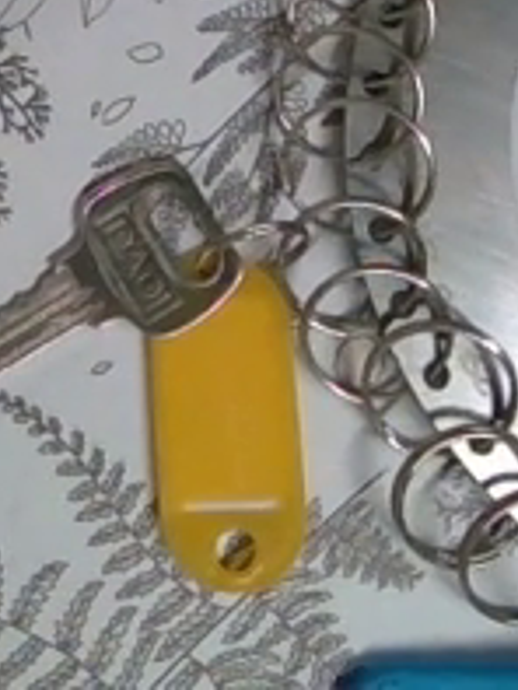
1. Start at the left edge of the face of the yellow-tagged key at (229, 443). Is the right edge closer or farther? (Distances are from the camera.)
Farther.
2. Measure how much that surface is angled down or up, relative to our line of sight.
12 degrees down.
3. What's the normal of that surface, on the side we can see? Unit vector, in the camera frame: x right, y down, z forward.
x=0.19, y=0.14, z=-0.97
